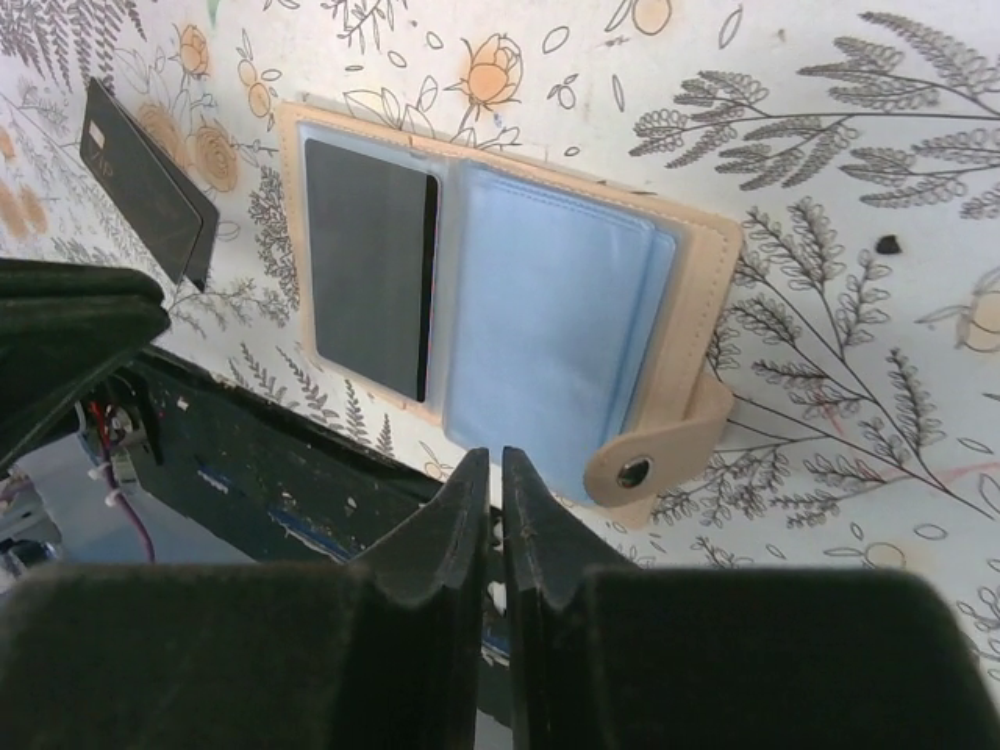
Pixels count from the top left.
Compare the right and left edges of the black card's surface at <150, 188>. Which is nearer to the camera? right
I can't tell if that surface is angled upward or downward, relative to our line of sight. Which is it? down
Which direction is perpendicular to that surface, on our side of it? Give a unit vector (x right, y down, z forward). x=-0.55, y=0.38, z=-0.74
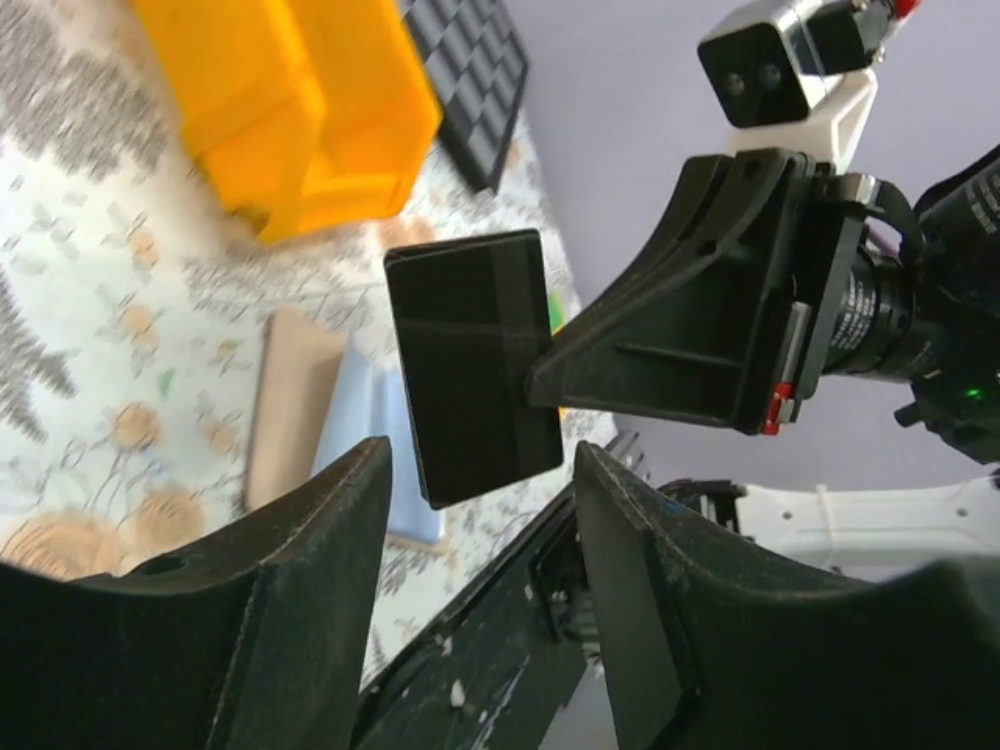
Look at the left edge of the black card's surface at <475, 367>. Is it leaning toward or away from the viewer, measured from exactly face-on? toward
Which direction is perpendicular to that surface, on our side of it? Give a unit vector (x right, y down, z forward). x=0.37, y=0.22, z=-0.90
